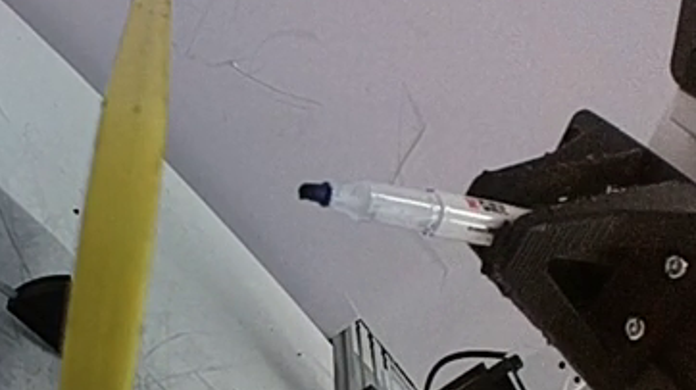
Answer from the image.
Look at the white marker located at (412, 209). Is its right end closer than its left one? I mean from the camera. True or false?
false
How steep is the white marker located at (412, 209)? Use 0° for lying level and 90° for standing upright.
28°
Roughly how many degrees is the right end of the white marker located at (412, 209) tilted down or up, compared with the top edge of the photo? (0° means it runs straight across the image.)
9° down
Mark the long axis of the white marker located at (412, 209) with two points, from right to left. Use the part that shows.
(523, 229) and (300, 191)
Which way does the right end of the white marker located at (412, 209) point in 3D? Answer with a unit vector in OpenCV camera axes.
x=0.80, y=0.12, z=0.59
